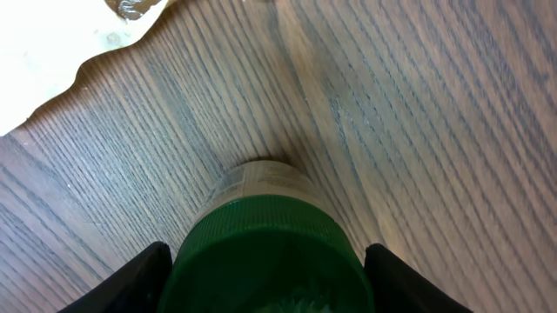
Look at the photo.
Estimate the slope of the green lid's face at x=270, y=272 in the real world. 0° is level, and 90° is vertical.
9 deg
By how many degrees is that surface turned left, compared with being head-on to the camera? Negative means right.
-3
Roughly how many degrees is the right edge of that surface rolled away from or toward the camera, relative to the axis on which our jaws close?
Away by 4 deg
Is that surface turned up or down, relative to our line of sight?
Down
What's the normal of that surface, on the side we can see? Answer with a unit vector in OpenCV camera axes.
(0.07, 0.13, -0.99)
